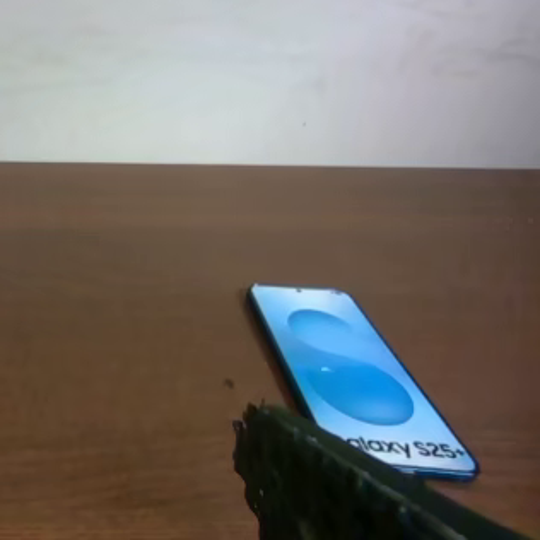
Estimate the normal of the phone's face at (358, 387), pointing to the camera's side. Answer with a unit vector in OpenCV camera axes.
[0.27, -0.82, -0.50]
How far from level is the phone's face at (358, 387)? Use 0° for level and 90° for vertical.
1 deg.
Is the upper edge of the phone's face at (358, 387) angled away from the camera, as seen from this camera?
Yes.
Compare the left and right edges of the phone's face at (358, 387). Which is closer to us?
Left.
